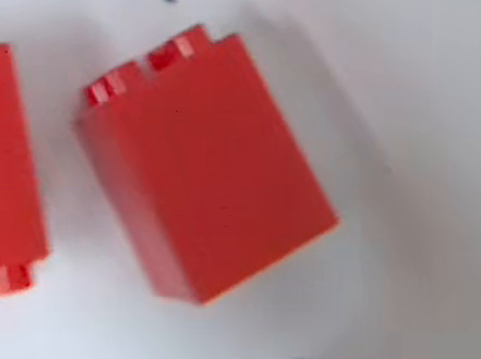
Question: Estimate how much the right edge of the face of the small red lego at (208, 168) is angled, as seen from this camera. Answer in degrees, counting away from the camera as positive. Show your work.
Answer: Normal (right, down, forward): [0.31, -0.06, -0.95]
Result: 16

